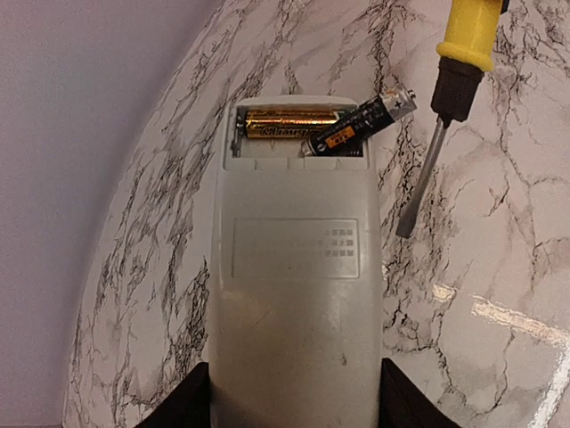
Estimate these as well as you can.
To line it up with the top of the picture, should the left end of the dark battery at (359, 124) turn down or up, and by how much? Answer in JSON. {"turn": "up", "degrees": 29}
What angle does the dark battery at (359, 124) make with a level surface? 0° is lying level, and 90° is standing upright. 3 degrees
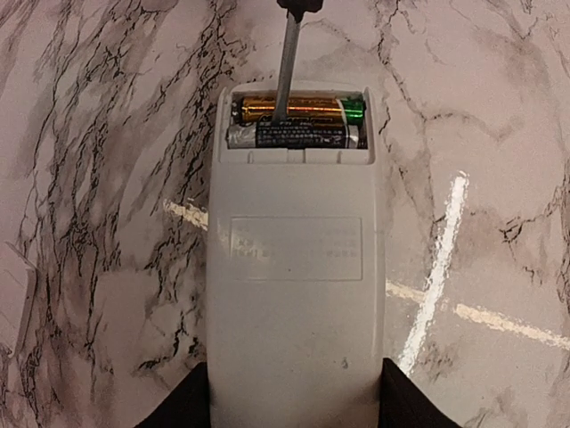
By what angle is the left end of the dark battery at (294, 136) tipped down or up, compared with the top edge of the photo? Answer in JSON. {"direction": "none", "degrees": 0}
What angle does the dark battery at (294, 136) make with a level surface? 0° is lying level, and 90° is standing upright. 1 degree
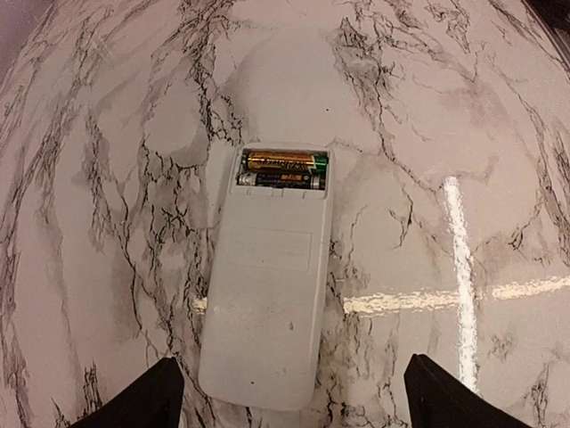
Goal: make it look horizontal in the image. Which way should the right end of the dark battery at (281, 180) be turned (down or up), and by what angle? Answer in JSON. {"turn": "up", "degrees": 3}
